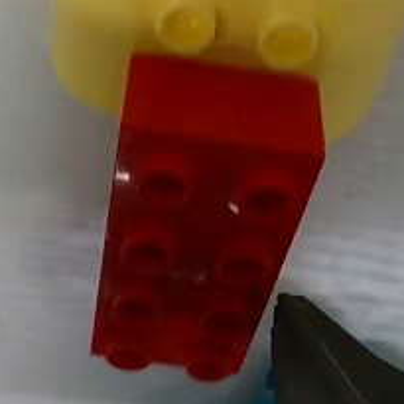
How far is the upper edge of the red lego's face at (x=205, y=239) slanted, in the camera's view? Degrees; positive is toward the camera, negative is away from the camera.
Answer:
43
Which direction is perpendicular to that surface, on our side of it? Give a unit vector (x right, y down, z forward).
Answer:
x=-0.04, y=0.65, z=-0.76
